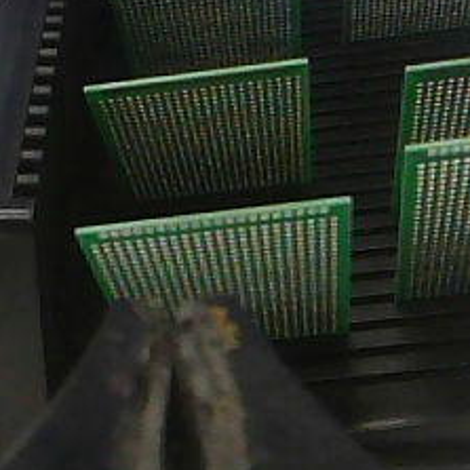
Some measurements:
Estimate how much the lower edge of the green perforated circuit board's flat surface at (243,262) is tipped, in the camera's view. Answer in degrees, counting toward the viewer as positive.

-61

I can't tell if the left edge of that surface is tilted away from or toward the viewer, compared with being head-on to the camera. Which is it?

toward

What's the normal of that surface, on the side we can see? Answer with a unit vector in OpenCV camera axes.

x=0.15, y=0.85, z=-0.51

